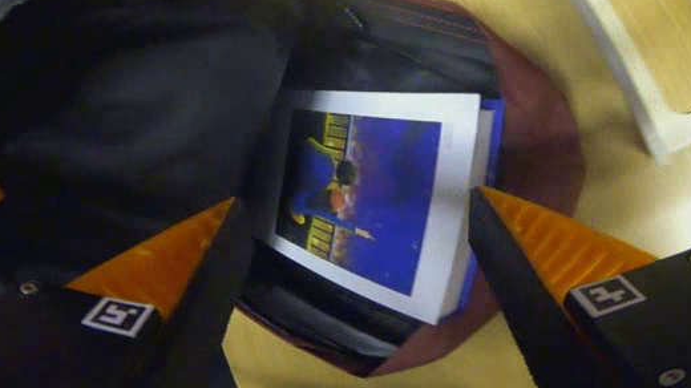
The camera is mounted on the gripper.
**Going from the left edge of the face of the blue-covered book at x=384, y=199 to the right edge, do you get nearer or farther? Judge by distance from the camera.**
Nearer.

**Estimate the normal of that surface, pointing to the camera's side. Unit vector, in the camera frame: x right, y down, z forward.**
x=-0.70, y=0.05, z=-0.71

